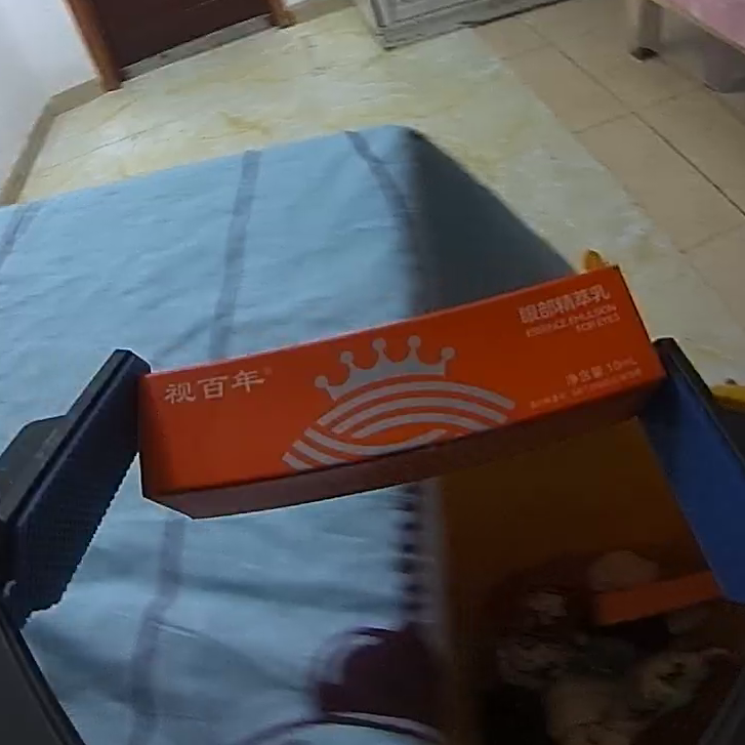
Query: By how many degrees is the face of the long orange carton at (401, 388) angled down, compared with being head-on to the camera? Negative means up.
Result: -18
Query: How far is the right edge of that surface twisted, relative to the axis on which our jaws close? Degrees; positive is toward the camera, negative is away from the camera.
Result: 7
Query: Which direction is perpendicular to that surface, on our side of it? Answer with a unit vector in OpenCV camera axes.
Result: x=-0.14, y=-0.33, z=-0.93
